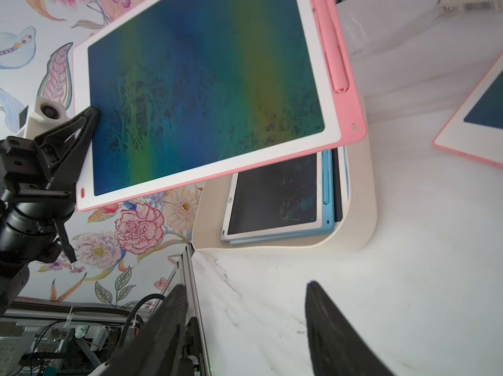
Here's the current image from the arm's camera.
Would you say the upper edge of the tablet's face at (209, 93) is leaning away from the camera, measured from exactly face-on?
yes
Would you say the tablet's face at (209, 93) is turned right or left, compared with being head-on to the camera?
left
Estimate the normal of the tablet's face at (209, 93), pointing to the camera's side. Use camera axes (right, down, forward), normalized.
[-0.31, -0.07, -0.95]
